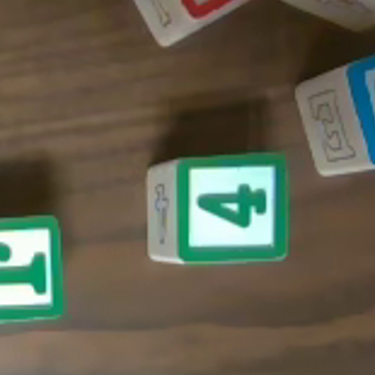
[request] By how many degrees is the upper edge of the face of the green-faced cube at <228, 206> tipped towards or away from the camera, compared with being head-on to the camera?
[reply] 1 degree away
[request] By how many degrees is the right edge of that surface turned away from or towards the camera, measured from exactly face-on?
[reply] 19 degrees away
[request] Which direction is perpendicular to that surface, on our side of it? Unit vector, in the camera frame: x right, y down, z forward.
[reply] (0.29, -0.04, -0.96)
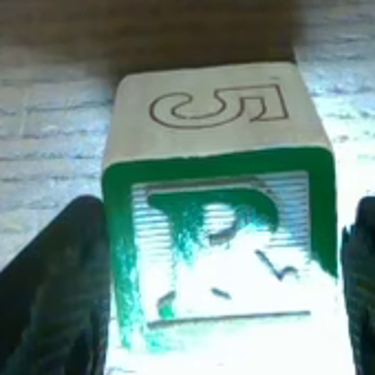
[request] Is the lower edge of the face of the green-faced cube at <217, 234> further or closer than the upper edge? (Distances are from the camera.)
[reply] further
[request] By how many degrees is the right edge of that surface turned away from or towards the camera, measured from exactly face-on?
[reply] 4 degrees away
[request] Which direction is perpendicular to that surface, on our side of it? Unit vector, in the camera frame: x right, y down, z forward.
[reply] (0.02, 0.36, -0.93)
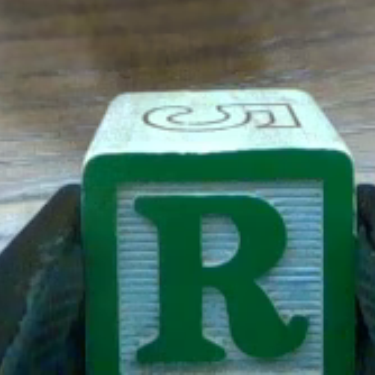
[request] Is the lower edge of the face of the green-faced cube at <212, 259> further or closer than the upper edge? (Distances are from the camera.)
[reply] further
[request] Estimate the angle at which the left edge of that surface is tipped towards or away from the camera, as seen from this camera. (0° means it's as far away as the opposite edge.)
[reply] 3 degrees towards
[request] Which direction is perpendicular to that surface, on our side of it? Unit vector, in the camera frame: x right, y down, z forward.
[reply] (0.02, 0.26, -0.96)
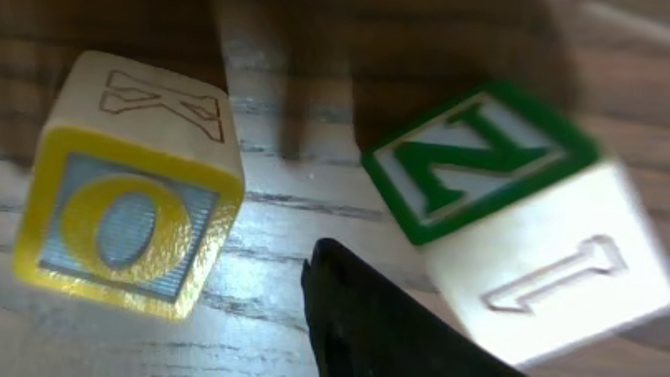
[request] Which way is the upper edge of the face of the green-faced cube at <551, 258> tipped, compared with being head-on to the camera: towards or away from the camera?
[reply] towards
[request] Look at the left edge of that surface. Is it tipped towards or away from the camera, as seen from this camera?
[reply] towards
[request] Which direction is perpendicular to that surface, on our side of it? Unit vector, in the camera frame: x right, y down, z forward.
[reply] (0.22, 0.54, -0.81)
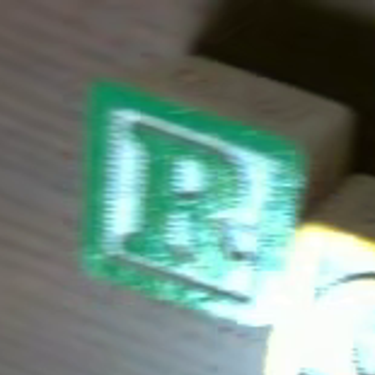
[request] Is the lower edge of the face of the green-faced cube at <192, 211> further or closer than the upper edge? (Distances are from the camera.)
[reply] further
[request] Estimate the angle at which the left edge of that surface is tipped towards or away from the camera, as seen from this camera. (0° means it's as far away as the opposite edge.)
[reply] 26 degrees away
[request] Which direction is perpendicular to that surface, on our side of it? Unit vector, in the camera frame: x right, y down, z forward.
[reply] (-0.42, 0.26, -0.87)
